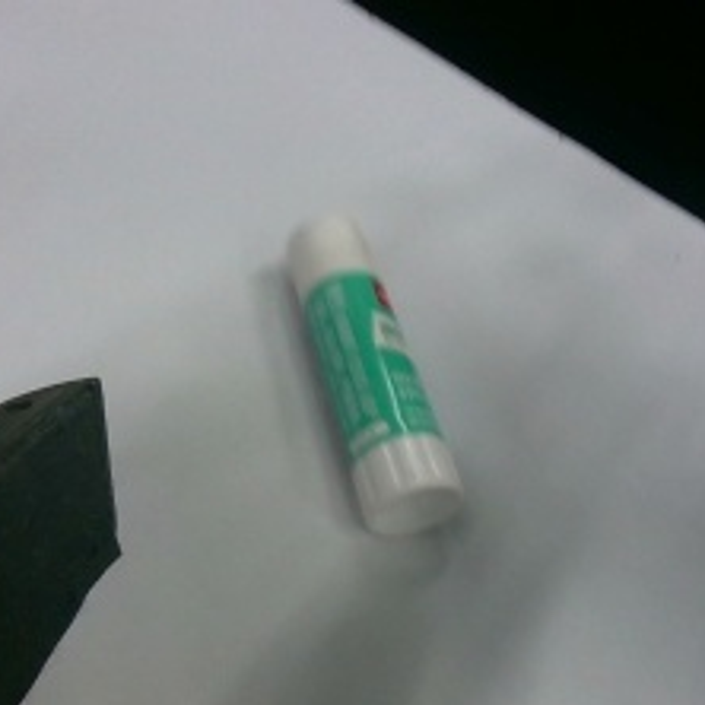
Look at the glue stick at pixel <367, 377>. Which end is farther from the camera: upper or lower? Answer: upper
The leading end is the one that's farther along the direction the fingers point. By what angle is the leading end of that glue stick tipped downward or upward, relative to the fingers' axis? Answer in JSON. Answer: {"direction": "up", "degrees": 38}
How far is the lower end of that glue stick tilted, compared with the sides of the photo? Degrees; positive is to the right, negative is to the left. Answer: 20
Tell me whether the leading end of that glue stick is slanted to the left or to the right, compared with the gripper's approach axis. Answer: left
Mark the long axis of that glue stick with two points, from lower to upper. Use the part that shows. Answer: <423, 531> and <311, 223>
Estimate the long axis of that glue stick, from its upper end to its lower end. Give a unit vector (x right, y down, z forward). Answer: [0.27, 0.76, -0.58]
